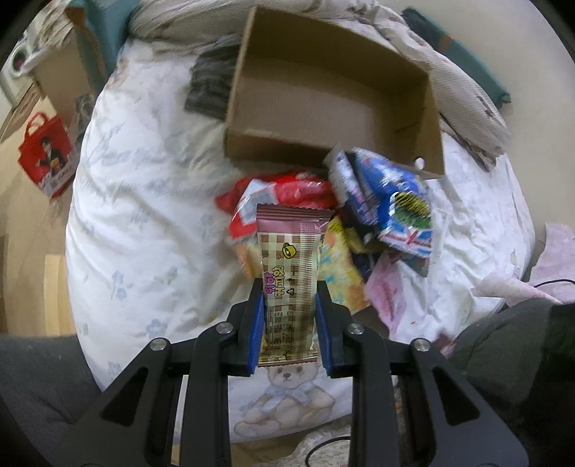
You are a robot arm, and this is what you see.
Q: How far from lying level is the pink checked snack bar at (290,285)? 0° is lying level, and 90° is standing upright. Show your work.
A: Ends: lower (289,365); upper (290,205)
Axis, upper to lower (right, down, forward): x=0.00, y=0.99, z=0.16
Up: x=0.22, y=-0.30, z=-0.93
Result: 26 degrees.
